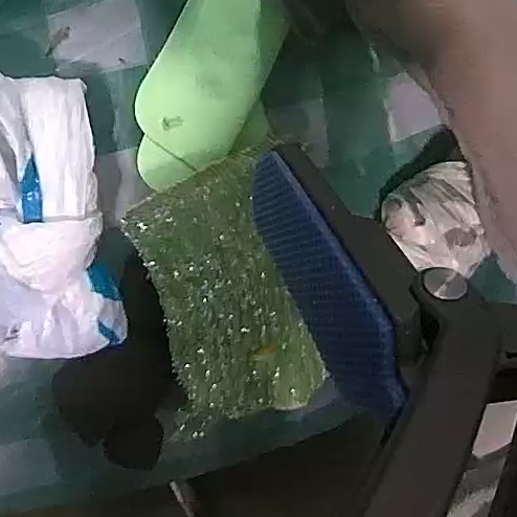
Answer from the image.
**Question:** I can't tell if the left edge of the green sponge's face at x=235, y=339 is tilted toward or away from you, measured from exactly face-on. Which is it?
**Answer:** toward

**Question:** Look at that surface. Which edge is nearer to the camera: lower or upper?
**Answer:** upper

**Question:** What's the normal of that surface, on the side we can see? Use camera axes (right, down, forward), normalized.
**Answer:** [0.66, 0.20, -0.72]

